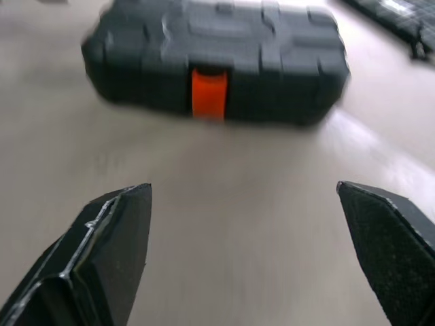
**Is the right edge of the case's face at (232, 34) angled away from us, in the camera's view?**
yes

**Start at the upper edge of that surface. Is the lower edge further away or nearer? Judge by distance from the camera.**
nearer

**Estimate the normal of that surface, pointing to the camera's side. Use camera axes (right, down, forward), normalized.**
(0.08, -0.56, -0.82)

